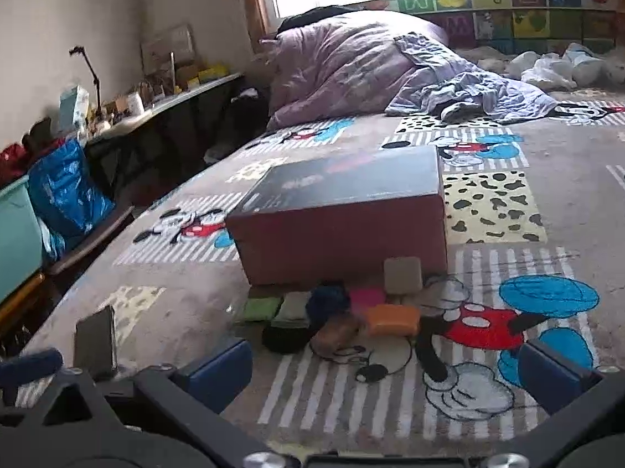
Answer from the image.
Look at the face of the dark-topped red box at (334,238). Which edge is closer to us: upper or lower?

Upper

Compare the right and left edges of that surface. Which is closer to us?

Right

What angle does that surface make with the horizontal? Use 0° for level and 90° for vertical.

85°

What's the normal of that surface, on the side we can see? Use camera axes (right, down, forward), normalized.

x=-0.23, y=0.43, z=-0.87

